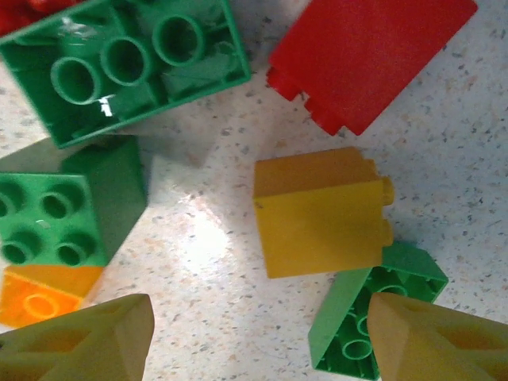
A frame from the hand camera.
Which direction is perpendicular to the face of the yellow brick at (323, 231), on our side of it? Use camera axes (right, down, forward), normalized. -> [-0.02, 0.42, -0.91]
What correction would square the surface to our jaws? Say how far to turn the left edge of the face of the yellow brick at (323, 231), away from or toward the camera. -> turn it toward the camera by 1 degree
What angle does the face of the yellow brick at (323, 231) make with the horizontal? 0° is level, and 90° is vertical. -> 1 degree
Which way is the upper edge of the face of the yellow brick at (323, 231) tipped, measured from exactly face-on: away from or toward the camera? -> toward
